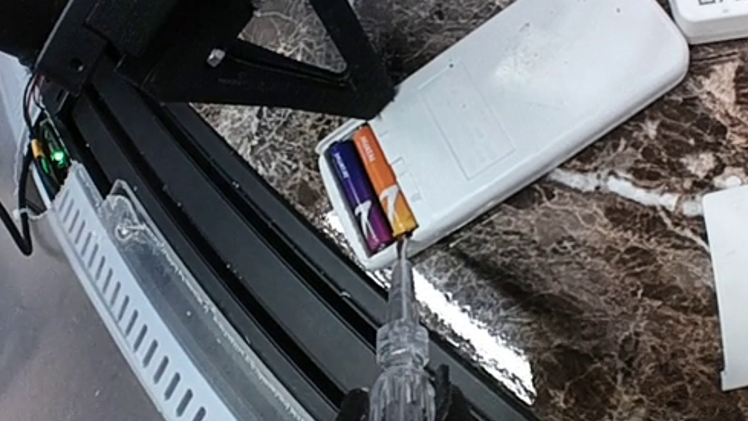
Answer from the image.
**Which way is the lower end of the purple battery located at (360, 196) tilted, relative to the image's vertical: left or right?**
right

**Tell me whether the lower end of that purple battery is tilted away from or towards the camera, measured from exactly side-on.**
towards the camera

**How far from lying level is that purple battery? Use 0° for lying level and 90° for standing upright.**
1°

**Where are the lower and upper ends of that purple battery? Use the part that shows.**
(385, 248) and (336, 143)

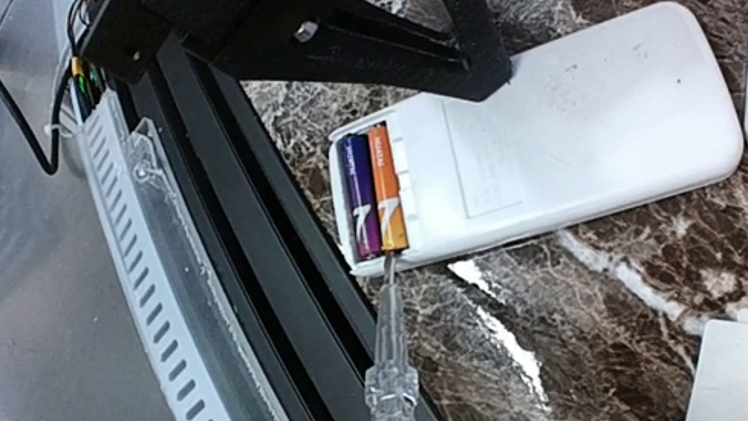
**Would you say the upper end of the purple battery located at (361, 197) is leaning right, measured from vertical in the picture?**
no

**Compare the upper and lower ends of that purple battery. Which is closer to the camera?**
the lower end

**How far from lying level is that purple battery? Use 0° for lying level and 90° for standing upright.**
1°

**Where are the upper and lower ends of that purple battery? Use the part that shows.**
(351, 135) and (371, 258)

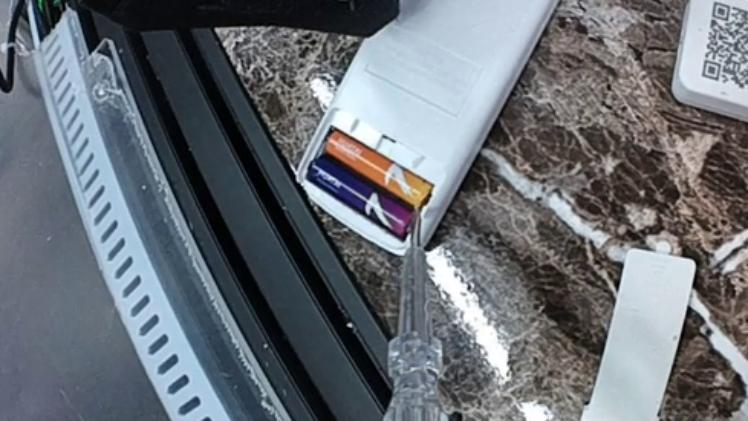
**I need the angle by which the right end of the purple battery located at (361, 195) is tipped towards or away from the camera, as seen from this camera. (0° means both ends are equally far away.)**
23° towards the camera

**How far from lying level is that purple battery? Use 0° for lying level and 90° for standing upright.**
0°

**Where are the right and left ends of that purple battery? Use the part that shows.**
(412, 226) and (311, 164)

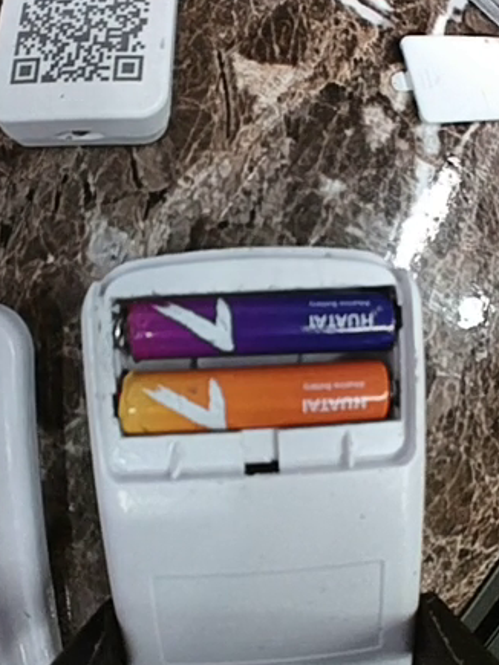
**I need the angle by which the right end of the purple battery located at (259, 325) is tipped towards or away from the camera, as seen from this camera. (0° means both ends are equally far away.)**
4° away from the camera

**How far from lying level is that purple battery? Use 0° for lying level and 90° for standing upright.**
6°

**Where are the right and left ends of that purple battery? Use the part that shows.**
(395, 320) and (123, 331)

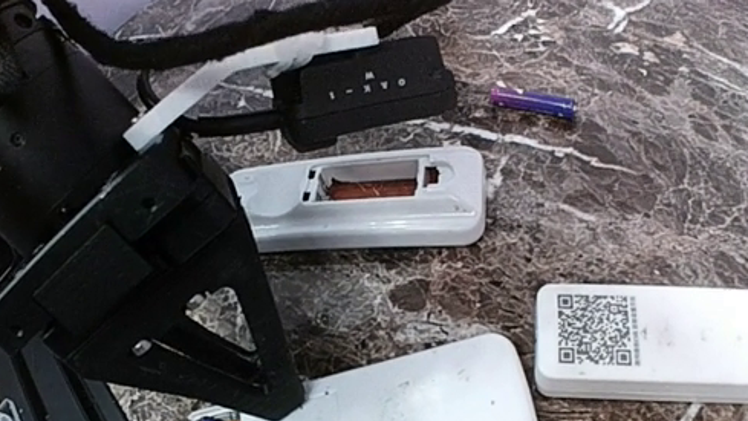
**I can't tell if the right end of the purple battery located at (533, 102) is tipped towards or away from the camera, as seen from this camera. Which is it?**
towards the camera

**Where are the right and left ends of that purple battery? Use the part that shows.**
(576, 110) and (491, 96)

